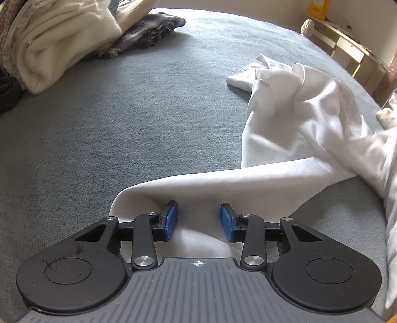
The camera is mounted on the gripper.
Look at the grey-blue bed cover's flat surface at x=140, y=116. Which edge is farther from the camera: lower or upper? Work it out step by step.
Normal (right, down, forward): x=0.14, y=-0.56, z=-0.82
Result: The upper edge.

